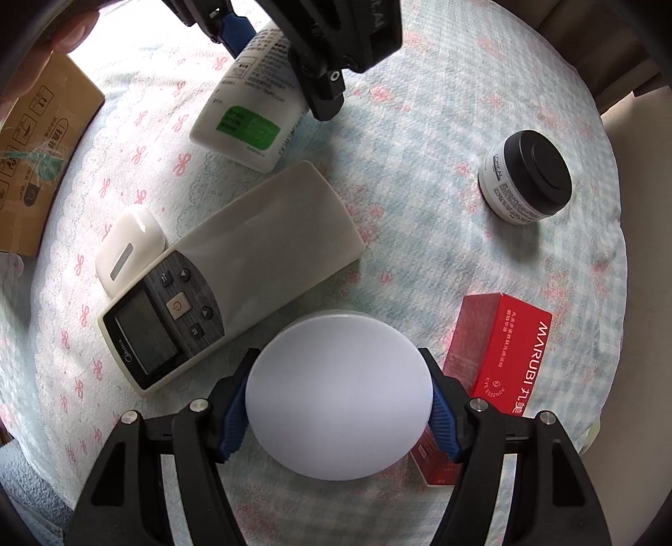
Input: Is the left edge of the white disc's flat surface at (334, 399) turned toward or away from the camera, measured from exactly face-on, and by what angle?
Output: 1 degree toward the camera.
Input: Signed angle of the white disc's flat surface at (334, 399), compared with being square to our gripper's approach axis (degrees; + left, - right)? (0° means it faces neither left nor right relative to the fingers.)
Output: -1
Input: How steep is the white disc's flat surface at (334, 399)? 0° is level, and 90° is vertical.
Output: 10 degrees.
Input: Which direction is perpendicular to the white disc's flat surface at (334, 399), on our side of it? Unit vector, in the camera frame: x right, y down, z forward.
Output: (0.03, -0.24, -0.97)
